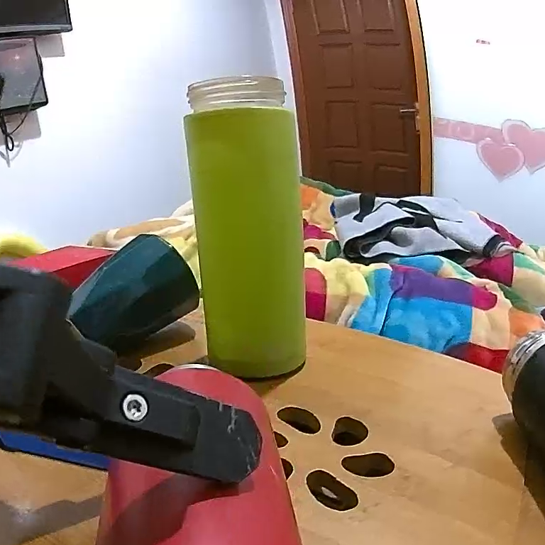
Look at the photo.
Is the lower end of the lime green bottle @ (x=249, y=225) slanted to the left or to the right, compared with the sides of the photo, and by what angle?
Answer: right by 4°
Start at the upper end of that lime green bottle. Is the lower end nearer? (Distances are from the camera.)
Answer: no
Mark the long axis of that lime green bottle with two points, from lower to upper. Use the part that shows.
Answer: (x=256, y=378) and (x=236, y=76)
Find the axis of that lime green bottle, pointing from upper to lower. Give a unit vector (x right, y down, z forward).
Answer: (0.02, 0.97, 0.26)
